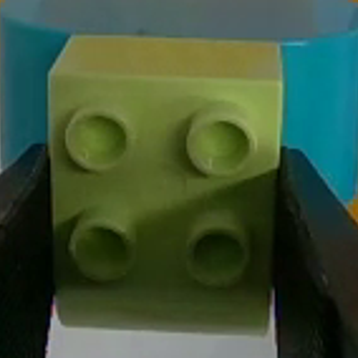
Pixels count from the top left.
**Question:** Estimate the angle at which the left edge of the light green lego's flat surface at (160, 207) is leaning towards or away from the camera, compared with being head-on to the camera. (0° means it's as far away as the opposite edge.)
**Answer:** 6 degrees away

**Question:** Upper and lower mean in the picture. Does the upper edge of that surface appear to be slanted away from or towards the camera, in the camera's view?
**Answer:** Towards

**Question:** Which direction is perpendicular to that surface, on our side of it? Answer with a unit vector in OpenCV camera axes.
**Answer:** (-0.07, 0.44, -0.89)

